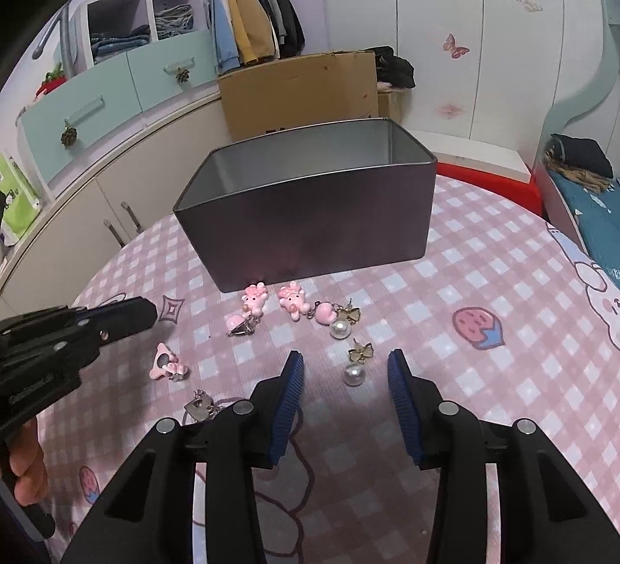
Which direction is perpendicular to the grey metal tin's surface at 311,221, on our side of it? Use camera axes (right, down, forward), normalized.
(0.07, 0.74, -0.67)
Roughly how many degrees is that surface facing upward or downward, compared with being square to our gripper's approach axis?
down by 35 degrees
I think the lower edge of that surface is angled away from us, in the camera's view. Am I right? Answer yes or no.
yes
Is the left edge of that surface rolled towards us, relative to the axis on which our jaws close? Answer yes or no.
yes
